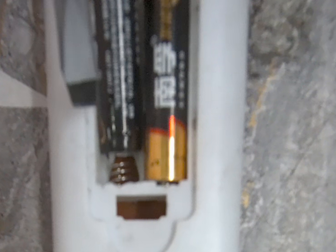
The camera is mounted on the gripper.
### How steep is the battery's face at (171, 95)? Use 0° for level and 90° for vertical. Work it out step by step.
Normal (right, down, forward): (0.10, -0.33, -0.94)
Up: (0.07, -0.31, -0.95)
Result: 2 degrees

